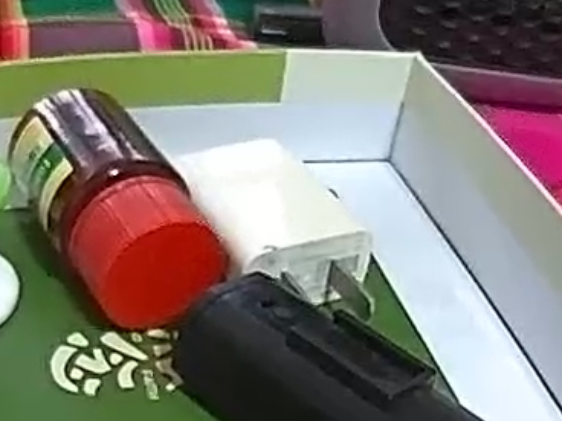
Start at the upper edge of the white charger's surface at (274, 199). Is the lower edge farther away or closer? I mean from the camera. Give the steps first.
Normal (right, down, forward): [0.17, -0.81, -0.56]
Result: closer
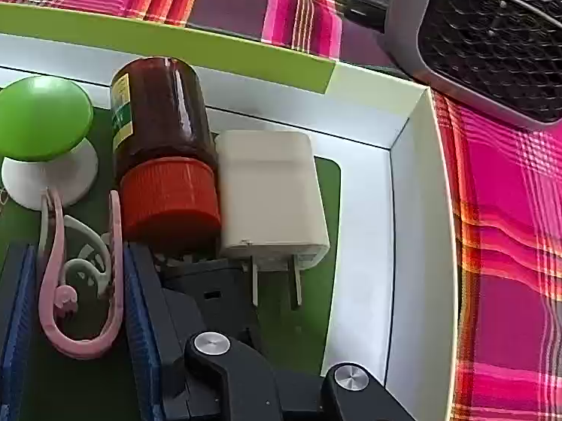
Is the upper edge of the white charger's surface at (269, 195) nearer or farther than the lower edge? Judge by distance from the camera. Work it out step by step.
Normal (right, down, forward): [0.29, -0.47, -0.84]
Result: farther
